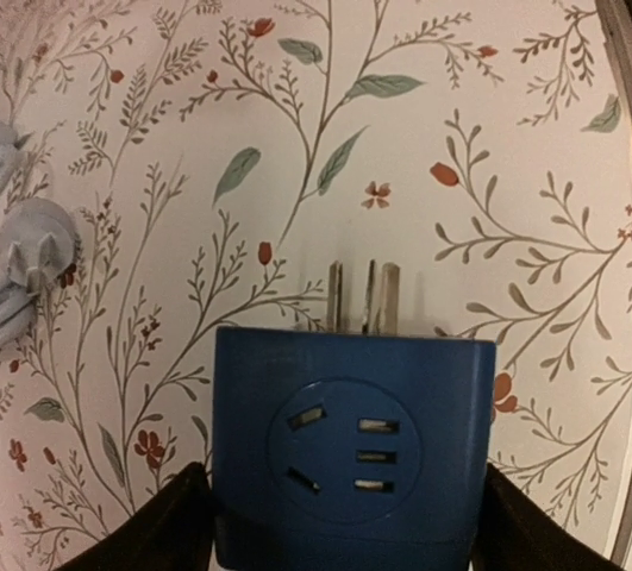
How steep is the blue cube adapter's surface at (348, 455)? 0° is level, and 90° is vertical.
0 deg
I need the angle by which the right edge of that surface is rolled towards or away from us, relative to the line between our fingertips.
9 deg towards
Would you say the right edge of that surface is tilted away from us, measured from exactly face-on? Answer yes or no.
No
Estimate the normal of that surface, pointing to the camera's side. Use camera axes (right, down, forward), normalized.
[-0.21, -0.11, -0.97]
